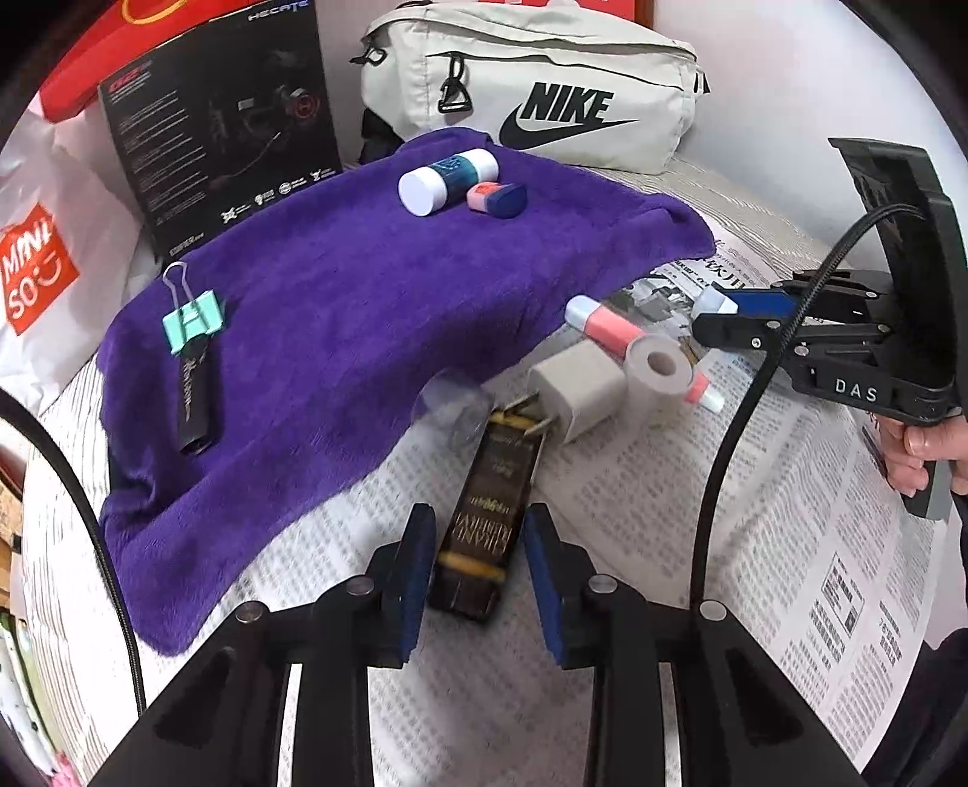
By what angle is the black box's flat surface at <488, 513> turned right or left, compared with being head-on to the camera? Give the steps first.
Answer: Normal (right, down, forward): x=0.01, y=-0.59, z=-0.81
Result: right by 1°
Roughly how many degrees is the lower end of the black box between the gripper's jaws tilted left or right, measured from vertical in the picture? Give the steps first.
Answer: Ends: lower <455, 616>; upper <526, 391>
Result: left by 17°
